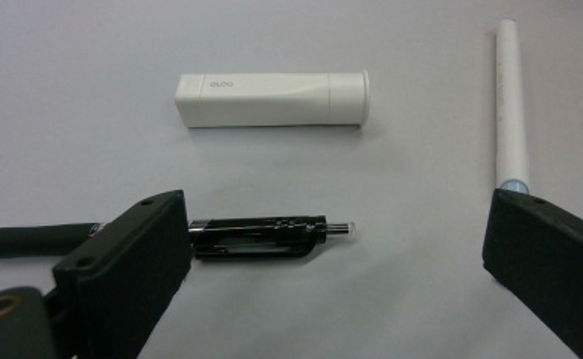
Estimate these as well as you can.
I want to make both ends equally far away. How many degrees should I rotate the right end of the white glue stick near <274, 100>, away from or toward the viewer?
turn it 7° away from the viewer
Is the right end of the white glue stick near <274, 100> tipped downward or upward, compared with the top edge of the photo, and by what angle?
1° downward
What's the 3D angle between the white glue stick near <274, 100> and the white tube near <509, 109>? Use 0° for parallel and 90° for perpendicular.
73°
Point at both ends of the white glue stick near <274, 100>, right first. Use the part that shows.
<368, 102> and <175, 98>
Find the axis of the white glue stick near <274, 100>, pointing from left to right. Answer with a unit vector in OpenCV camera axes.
[1.00, 0.02, -0.06]
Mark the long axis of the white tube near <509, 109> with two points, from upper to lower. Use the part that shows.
<506, 19> and <512, 193>
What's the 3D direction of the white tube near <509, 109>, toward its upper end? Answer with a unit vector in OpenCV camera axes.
[0.35, -0.77, 0.53]
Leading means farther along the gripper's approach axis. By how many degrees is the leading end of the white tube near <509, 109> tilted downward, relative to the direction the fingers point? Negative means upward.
-37
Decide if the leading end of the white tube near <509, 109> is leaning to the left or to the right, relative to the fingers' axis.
to the right
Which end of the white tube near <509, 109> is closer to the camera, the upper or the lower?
the lower end
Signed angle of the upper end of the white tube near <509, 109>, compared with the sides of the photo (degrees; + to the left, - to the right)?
2
